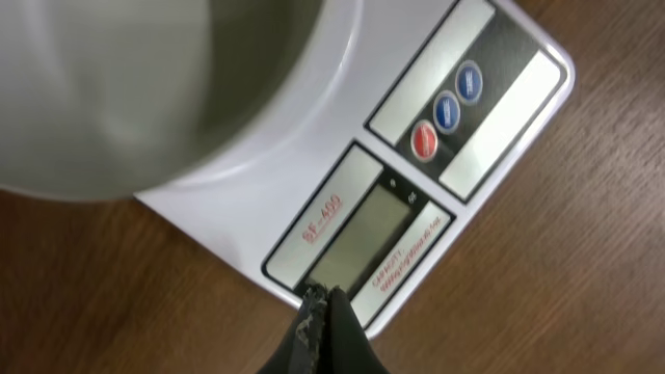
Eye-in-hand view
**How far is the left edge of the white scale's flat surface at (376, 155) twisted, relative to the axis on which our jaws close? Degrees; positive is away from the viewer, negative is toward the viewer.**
-4

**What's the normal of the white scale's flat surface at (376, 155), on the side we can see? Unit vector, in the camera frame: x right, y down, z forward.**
(0.06, 0.18, -0.98)

